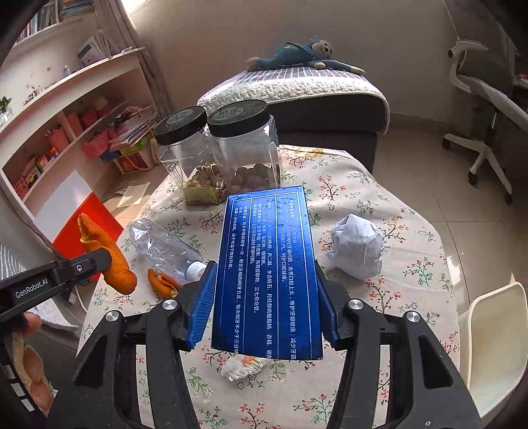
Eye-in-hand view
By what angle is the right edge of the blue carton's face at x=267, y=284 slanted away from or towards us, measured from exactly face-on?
14 degrees towards us.
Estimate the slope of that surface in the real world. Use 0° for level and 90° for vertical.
6 degrees.
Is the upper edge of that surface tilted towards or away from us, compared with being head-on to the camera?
Away from us.
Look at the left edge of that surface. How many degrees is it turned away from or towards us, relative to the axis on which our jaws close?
15 degrees away from us.
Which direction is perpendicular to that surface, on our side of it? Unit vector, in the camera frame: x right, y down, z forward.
[-0.25, -0.59, -0.76]
